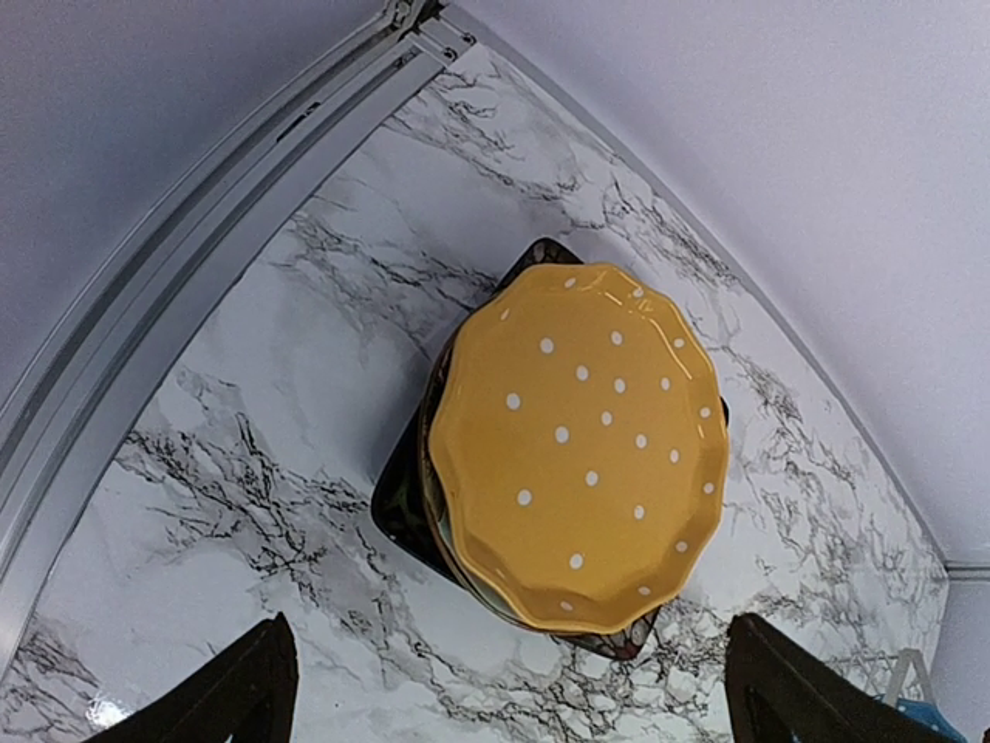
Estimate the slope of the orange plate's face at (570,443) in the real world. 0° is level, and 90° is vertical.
3°.
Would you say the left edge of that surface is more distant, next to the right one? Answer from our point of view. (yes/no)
No.
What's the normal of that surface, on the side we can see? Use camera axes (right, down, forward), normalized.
x=0.47, y=-0.14, z=-0.87
